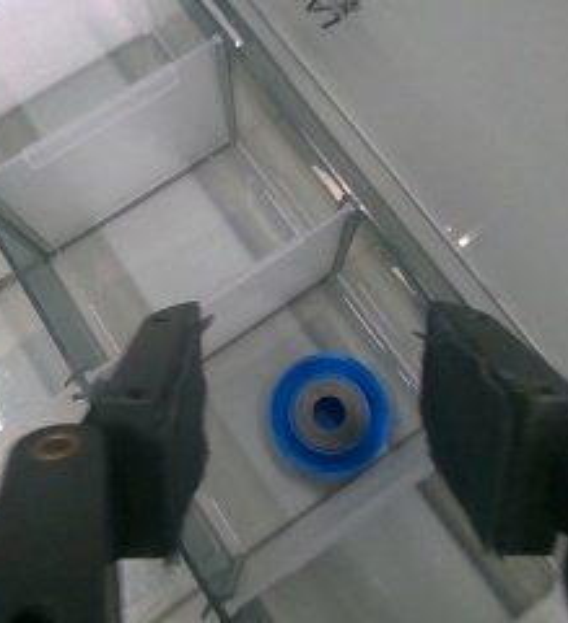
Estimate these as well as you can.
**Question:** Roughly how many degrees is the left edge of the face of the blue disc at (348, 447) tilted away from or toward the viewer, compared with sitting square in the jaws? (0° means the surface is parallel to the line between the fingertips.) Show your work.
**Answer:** Normal (right, down, forward): [0.02, -0.19, -0.98]
Line between the fingertips: [1.00, 0.01, 0.04]
Result: away by 1 degree

